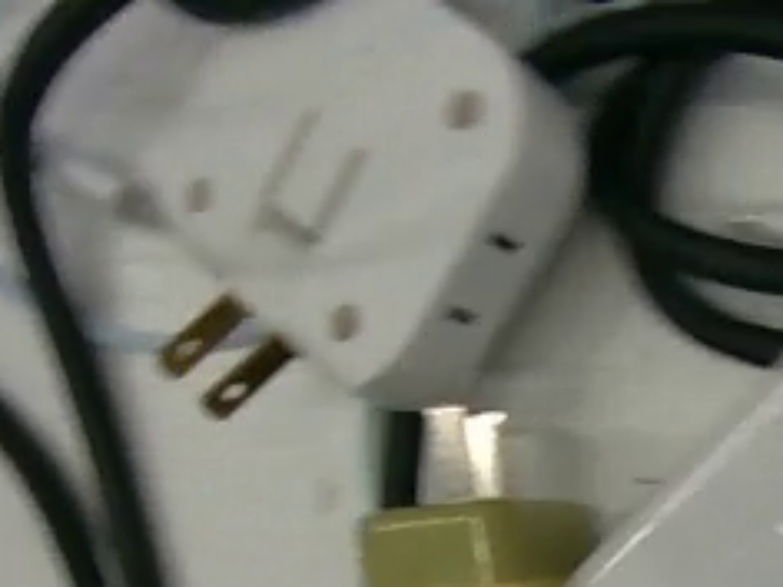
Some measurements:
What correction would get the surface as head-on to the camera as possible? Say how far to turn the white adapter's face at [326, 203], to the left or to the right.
Turn it 38 degrees right.

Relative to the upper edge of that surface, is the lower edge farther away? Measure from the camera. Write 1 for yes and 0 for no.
0

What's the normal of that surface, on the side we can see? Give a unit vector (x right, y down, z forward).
(-0.56, -0.25, -0.79)

